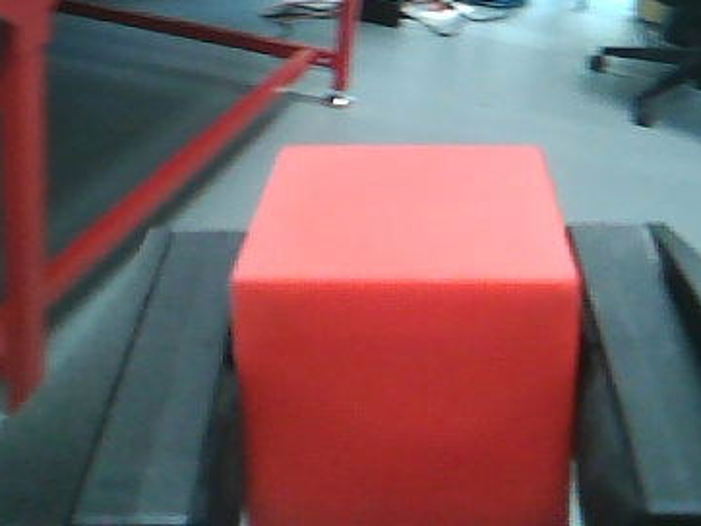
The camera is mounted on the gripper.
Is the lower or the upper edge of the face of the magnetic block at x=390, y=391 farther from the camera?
Lower
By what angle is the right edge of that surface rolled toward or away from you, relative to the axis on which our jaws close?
0°
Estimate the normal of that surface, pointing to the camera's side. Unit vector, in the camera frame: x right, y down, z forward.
x=-0.03, y=0.46, z=-0.89
